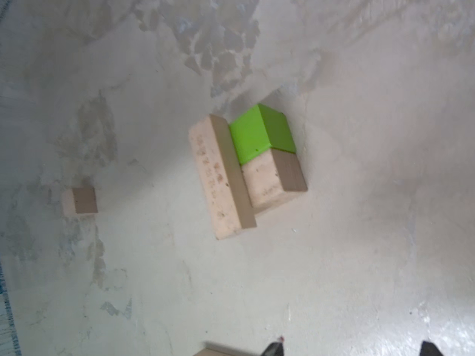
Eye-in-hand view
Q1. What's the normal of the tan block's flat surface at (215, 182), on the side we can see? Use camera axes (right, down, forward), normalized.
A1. (-0.73, -0.04, -0.68)

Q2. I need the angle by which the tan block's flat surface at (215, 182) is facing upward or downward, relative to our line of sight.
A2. 2° up

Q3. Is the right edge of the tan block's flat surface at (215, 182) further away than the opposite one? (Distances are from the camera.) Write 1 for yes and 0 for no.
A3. 0

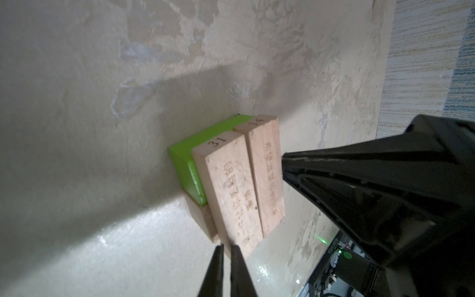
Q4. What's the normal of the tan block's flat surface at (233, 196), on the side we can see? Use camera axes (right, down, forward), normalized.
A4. (0.61, 0.21, -0.76)

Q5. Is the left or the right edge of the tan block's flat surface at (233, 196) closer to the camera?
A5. left

